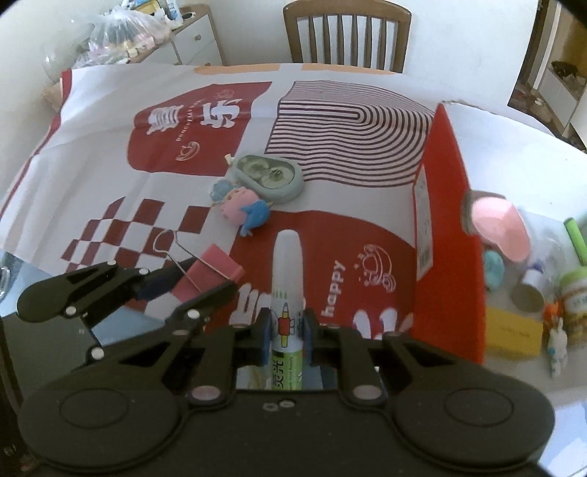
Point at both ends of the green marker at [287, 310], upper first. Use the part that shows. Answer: [287, 230] and [287, 390]
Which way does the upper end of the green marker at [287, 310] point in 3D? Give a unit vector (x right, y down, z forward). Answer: (0.00, -0.98, 0.18)
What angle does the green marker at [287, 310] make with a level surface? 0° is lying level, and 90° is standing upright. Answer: 18 degrees.
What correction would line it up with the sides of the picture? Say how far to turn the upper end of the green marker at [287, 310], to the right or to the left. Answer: 0 degrees.
